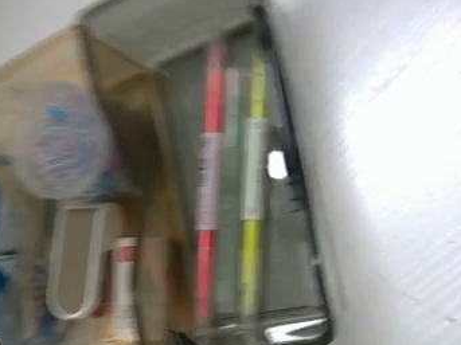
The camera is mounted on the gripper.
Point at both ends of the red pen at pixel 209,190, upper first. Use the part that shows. 217,42 and 202,327
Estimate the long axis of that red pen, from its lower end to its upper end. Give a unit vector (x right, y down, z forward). (0.04, -0.99, 0.13)
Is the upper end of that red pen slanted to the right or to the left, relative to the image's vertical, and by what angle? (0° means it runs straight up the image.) right by 3 degrees
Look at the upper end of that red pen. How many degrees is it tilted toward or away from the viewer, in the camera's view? away by 6 degrees
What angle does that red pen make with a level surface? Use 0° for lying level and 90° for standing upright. 2 degrees
